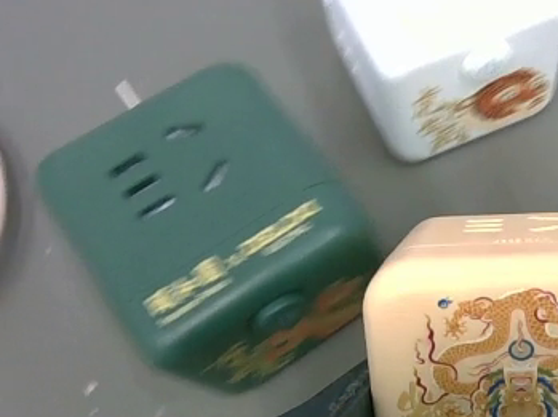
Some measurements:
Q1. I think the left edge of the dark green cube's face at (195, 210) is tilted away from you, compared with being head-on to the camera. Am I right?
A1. yes

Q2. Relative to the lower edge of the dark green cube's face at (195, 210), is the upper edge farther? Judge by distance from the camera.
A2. yes

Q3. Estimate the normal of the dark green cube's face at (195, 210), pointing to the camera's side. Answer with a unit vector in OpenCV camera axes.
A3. [-0.27, -0.37, -0.89]

